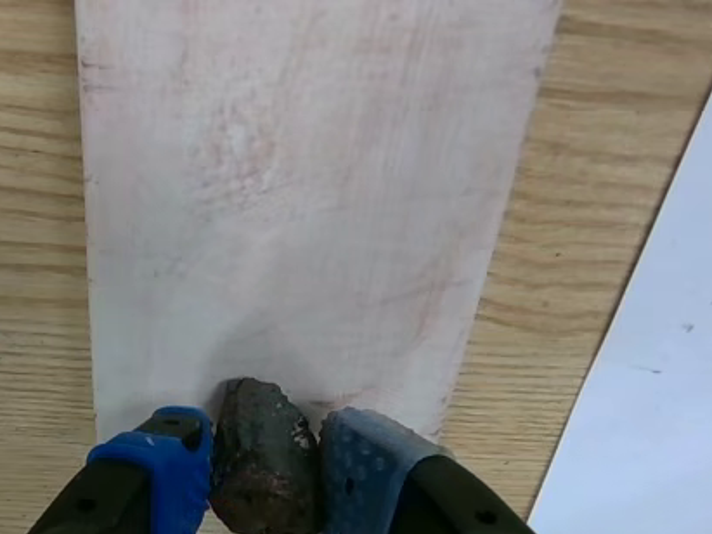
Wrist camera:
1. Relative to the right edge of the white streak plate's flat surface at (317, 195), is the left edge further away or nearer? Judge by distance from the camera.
Nearer
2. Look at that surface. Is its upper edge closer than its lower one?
Yes
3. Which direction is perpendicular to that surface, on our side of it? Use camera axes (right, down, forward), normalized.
(0.20, 0.40, -0.89)
